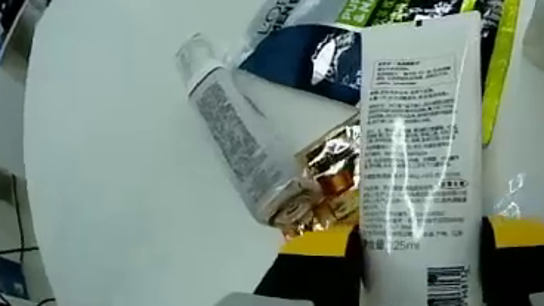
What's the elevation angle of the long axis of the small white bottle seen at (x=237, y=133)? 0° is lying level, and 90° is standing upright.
2°
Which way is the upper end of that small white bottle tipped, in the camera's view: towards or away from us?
away
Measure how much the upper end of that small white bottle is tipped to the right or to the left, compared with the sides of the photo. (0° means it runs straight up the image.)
left by 31°
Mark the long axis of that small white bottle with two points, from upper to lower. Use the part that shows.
(x=189, y=38) and (x=298, y=221)
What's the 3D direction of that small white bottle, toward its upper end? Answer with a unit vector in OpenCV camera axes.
x=-0.50, y=-0.69, z=0.53
